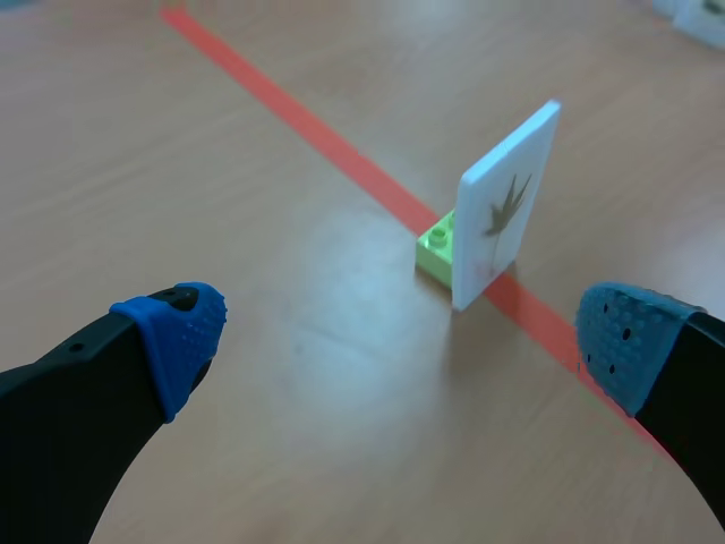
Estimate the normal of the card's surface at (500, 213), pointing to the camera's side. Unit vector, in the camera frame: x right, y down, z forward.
[0.68, 0.54, -0.50]
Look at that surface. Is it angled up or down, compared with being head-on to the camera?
down
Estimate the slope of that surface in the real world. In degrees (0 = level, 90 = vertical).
84°
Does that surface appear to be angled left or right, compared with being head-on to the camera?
right
